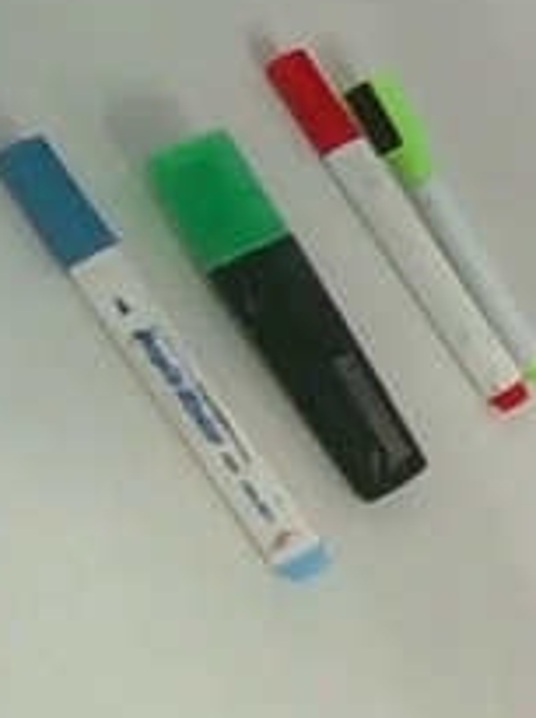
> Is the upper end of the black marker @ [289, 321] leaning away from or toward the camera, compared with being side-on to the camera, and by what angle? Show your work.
Ends: upper [175, 144]; lower [396, 487]
Axis, lower to upper (right, down, forward): x=-0.50, y=-0.86, z=0.00
Result: 1° away from the camera
